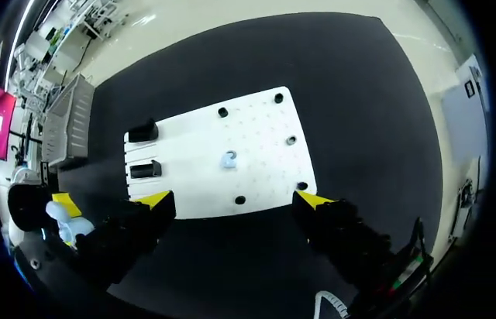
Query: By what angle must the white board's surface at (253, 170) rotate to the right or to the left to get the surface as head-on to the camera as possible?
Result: turn it right by 4 degrees
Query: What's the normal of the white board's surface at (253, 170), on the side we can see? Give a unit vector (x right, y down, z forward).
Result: [-0.11, -0.09, -0.99]
